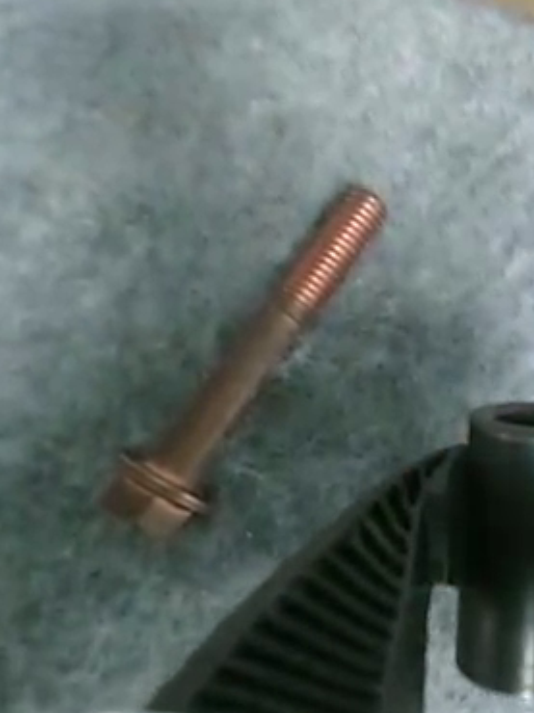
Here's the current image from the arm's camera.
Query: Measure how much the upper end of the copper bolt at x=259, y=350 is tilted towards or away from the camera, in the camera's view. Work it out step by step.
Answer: Ends: upper x=373, y=193; lower x=132, y=525
Axis, lower to upper (right, down, forward): x=0.56, y=-0.83, z=0.06
Result: 4° away from the camera
